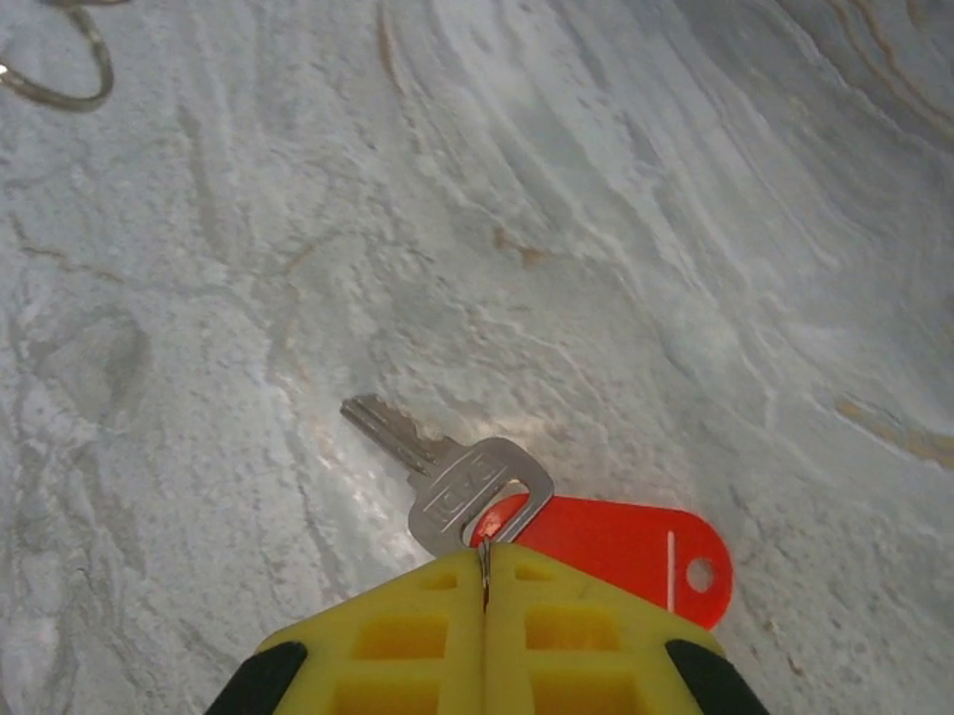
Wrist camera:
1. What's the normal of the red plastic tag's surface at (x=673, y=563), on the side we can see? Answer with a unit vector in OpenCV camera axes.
x=0.12, y=-0.19, z=-0.98
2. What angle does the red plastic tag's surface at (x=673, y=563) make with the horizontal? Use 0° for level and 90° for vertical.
22°.
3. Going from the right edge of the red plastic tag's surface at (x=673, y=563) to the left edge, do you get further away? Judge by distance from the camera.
No.
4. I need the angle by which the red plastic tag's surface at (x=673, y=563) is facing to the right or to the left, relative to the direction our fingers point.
To the right by 9°.
